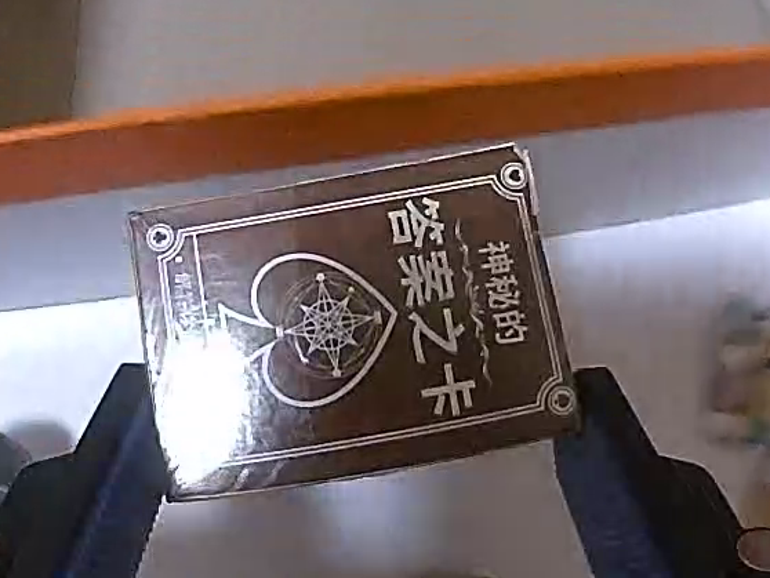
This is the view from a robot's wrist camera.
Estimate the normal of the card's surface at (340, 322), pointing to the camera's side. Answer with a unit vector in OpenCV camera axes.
(0.01, -0.11, -0.99)
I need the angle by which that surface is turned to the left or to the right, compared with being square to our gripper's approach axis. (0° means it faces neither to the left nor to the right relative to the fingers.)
3° to the left.
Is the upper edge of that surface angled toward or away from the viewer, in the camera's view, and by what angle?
4° away from the viewer.
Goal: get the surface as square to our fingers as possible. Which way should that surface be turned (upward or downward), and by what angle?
Turn it 30° downward.
